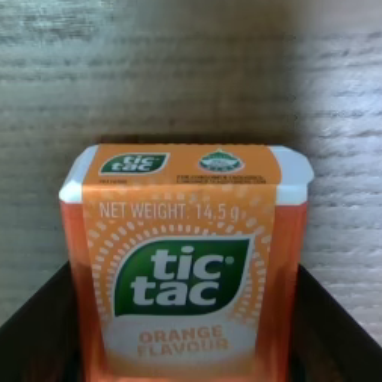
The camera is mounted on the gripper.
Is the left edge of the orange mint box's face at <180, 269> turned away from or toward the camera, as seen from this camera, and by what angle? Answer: Toward by 1°.
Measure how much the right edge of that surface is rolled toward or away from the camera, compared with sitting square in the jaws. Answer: Away by 5°.
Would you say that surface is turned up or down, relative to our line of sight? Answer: Down.
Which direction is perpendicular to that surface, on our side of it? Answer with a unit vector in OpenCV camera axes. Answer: (0.04, 0.42, -0.91)
